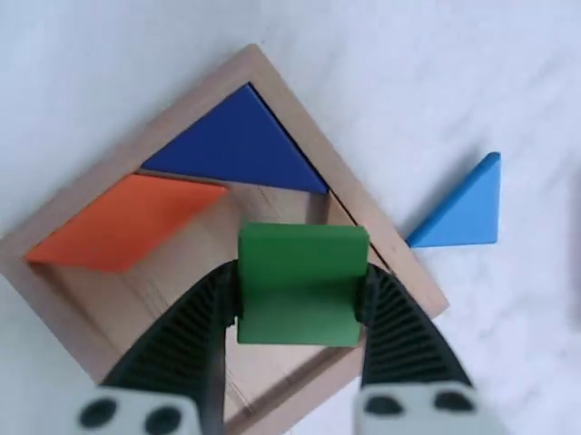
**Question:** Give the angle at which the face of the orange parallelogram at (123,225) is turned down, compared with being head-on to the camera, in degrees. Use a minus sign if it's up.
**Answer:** 10

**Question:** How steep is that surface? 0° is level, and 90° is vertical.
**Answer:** 6°

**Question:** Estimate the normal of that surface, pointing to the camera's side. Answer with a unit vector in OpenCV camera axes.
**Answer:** x=0.13, y=0.16, z=-0.98

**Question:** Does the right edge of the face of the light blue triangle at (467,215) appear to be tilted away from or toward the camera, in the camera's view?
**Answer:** away from the camera

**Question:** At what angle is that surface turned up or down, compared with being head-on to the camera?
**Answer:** down by 10°

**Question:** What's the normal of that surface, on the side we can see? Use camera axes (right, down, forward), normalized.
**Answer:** x=0.15, y=0.16, z=-0.98

